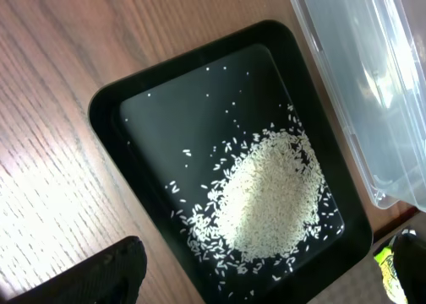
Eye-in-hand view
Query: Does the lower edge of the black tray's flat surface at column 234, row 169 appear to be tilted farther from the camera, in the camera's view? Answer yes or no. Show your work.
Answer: Normal (right, down, forward): x=0.17, y=0.09, z=-0.98
Result: Yes.
